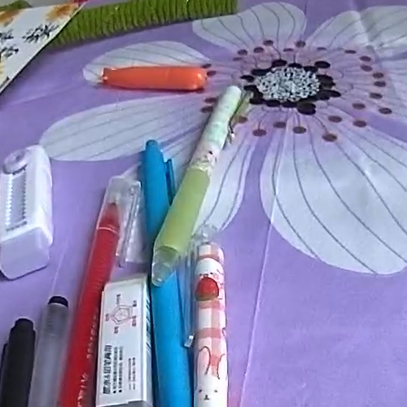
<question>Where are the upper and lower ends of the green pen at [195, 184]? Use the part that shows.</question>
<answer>[234, 85] and [157, 284]</answer>
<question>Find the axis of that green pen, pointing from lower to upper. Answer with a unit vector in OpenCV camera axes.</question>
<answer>(0.22, -0.65, 0.72)</answer>
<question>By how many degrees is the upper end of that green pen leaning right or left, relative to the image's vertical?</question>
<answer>21 degrees right</answer>
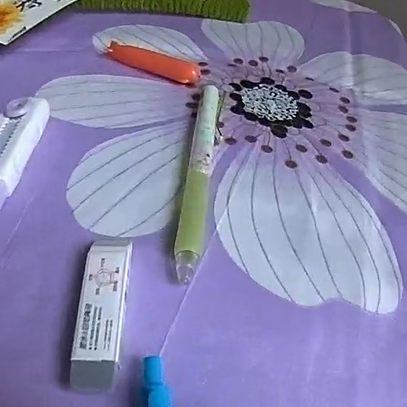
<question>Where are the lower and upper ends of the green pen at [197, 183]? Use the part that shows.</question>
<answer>[182, 283] and [212, 85]</answer>
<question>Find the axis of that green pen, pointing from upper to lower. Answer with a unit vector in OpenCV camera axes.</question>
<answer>(-0.10, 0.75, -0.65)</answer>
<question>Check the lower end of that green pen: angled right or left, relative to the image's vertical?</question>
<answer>Left</answer>
